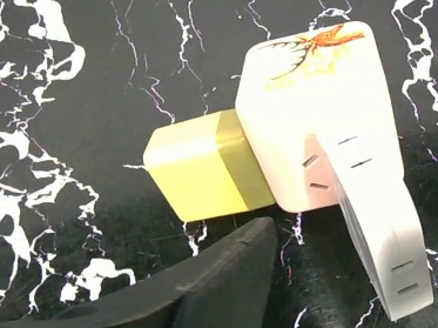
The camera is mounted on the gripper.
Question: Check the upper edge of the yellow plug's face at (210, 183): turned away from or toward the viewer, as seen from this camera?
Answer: Toward the viewer.

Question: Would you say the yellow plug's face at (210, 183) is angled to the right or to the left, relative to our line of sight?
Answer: To the left.

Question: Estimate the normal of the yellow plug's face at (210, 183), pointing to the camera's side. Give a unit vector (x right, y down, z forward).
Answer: [-0.15, 0.60, -0.79]

